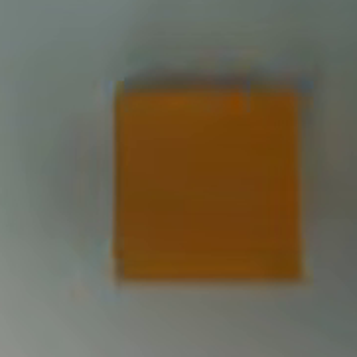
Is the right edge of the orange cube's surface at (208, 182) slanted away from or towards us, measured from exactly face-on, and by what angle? 6 deg away
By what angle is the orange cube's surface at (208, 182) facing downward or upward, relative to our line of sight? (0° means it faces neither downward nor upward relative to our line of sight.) 4 deg up
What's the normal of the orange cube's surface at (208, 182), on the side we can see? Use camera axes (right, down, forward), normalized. x=0.08, y=-0.08, z=-0.99
